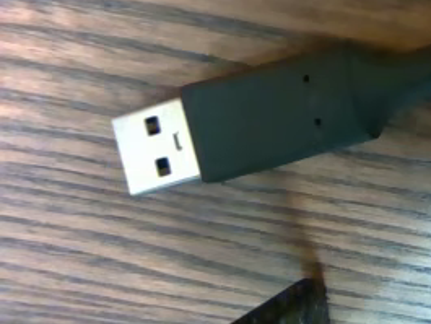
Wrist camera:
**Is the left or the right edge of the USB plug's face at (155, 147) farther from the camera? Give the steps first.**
Normal (right, down, forward): (-0.62, 0.22, -0.75)
Result: The left edge

